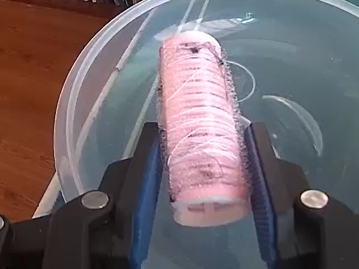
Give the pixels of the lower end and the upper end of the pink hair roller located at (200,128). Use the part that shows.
(215,227) and (186,29)

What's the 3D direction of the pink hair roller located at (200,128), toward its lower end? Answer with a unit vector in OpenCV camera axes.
x=0.08, y=0.84, z=-0.53

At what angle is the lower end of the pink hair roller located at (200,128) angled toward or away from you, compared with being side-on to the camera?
36 degrees toward

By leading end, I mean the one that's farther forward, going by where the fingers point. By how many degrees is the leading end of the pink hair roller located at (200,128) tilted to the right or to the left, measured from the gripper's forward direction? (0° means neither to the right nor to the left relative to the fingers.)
8 degrees left

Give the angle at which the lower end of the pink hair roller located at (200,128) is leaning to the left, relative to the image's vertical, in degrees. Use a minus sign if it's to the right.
-8

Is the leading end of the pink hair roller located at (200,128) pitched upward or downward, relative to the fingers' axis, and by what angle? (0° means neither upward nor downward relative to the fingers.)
28 degrees up

